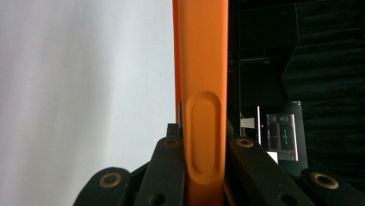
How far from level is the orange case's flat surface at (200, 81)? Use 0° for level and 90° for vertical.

74°.

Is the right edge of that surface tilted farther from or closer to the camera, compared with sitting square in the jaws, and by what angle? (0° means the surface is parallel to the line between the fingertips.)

2° closer.

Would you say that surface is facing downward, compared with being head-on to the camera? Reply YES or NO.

YES

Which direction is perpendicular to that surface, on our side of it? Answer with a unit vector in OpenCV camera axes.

x=-0.03, y=0.29, z=-0.96

